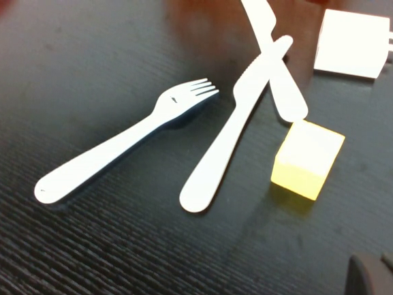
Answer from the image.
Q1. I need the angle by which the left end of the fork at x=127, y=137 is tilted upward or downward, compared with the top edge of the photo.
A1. 36 degrees down

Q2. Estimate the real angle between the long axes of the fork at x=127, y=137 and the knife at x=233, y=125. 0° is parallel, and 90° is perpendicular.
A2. 27 degrees

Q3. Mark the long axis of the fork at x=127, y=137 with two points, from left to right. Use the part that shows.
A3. x=38, y=201 and x=209, y=77

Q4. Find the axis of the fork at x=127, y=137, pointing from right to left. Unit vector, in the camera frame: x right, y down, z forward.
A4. x=-0.77, y=0.59, z=-0.24

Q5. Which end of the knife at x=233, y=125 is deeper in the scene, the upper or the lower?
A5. upper

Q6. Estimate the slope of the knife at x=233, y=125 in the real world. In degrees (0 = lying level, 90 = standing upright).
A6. 0 degrees

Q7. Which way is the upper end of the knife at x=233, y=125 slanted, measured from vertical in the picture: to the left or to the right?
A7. right

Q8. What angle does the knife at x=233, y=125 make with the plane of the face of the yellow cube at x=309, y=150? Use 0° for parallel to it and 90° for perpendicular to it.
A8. 4 degrees

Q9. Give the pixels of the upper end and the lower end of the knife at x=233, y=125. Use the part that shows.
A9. x=279, y=31 and x=191, y=212

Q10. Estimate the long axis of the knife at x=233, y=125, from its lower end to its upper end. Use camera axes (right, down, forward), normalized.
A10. x=0.41, y=-0.79, z=0.45

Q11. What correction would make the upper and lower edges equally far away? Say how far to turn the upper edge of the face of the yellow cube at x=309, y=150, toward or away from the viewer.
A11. turn it 27 degrees toward the viewer

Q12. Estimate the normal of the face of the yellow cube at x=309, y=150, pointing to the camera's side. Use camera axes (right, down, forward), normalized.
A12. x=-0.08, y=-0.46, z=-0.88

